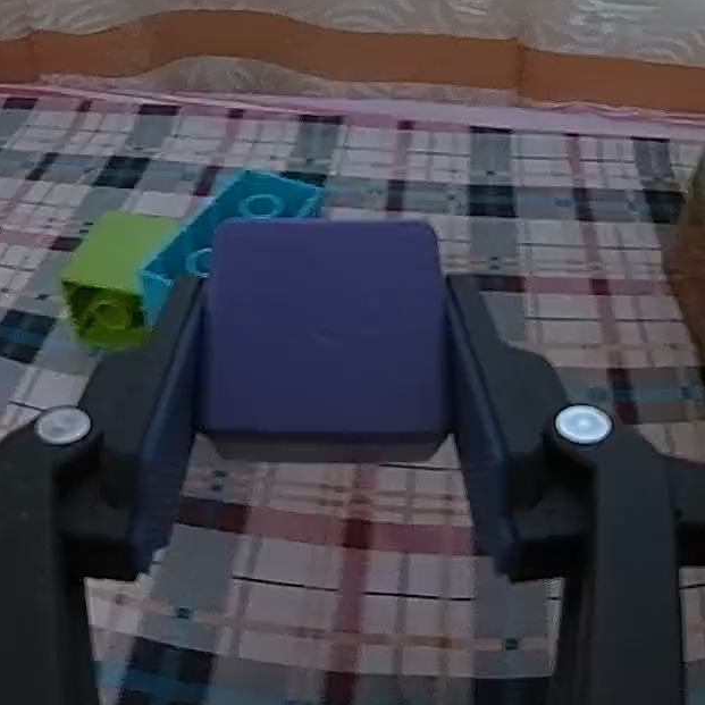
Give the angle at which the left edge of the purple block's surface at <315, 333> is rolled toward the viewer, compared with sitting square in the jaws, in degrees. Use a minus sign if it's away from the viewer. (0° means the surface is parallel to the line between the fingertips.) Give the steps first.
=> Normal (right, down, forward): (-0.04, -0.38, -0.93)
Line between the fingertips: (1.00, -0.01, 0.06)
Result: -5
